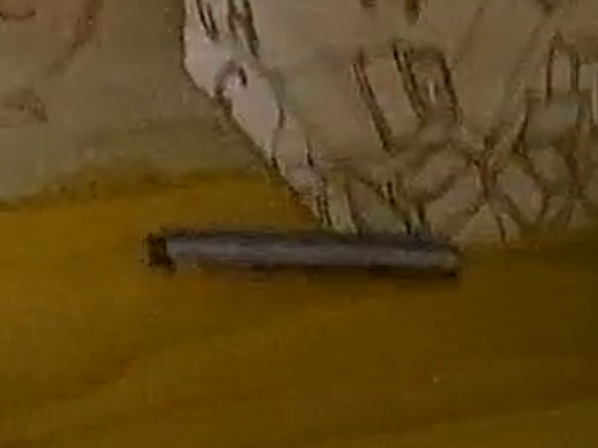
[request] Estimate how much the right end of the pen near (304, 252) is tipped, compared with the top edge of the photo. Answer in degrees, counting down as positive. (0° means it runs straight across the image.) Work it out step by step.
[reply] Ends: right (462, 263); left (146, 249)
Result: 3
